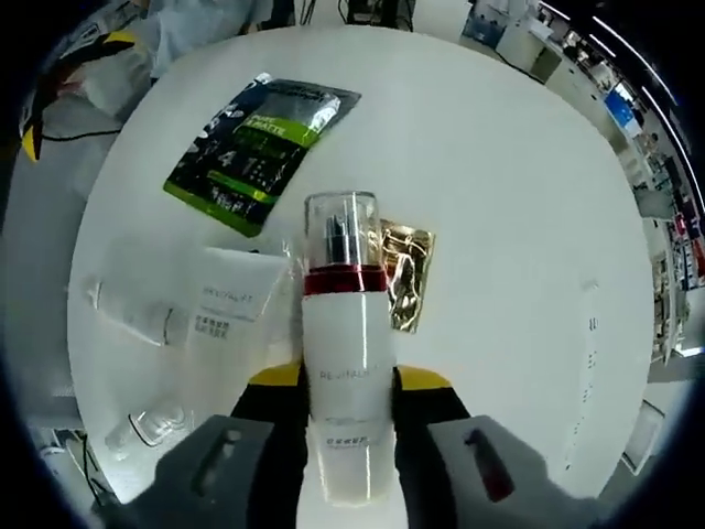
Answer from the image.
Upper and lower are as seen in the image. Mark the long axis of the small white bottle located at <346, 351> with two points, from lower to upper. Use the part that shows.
<354, 505> and <340, 192>
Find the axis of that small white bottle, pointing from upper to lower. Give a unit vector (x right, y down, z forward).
[0.05, 0.96, -0.27]
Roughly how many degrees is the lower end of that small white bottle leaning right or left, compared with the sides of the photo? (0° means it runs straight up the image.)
Right by 3 deg.
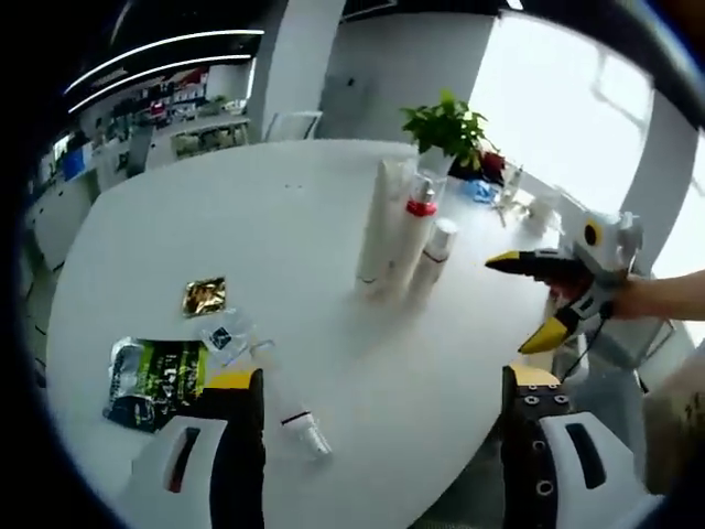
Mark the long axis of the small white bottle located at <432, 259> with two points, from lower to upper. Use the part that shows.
<415, 299> and <449, 219>
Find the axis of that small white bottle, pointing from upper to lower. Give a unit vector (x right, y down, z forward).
[-0.17, 0.81, 0.57]
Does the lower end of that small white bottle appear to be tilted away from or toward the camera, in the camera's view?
Away.
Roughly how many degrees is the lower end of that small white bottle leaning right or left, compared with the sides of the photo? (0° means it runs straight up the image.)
Left by 23 deg.
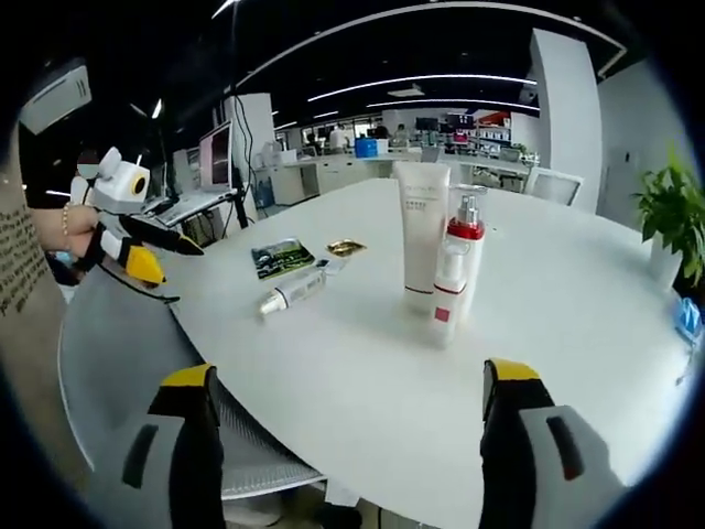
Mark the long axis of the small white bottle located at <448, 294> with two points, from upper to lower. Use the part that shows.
<453, 241> and <440, 346>
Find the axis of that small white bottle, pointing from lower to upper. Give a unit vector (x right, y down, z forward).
[-0.09, -0.91, -0.40]
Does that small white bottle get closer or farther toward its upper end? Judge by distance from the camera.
Closer.
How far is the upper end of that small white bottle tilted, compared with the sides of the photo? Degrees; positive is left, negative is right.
-7
